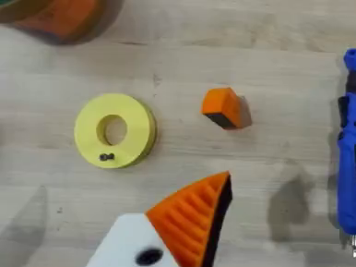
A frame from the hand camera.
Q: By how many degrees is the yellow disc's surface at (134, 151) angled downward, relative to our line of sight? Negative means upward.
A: -8
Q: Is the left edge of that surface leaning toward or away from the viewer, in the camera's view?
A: Away
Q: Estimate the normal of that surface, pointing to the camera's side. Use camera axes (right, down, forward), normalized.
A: [-0.37, -0.17, -0.91]
